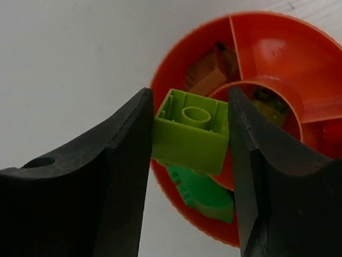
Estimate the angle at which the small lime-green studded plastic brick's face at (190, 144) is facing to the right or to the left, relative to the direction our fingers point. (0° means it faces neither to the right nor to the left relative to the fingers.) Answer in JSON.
{"direction": "left", "degrees": 2}
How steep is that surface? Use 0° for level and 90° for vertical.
19°
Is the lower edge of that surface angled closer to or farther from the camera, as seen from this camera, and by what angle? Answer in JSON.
{"direction": "farther", "degrees": 25}
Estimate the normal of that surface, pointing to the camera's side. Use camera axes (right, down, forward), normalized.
(-0.12, 0.38, -0.92)
